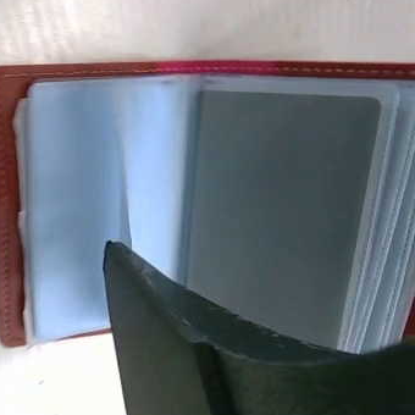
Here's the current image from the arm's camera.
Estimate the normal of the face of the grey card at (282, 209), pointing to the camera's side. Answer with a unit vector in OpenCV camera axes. [-0.63, 0.16, -0.76]
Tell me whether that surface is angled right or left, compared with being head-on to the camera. Left.
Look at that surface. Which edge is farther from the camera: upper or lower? The lower edge.
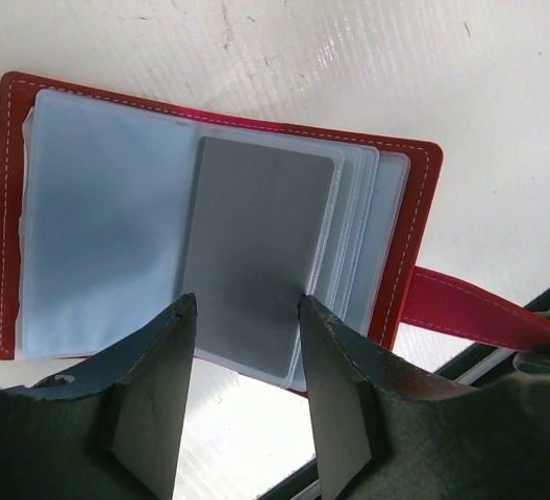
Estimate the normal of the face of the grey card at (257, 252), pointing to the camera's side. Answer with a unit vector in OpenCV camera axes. [-0.36, 0.06, -0.93]
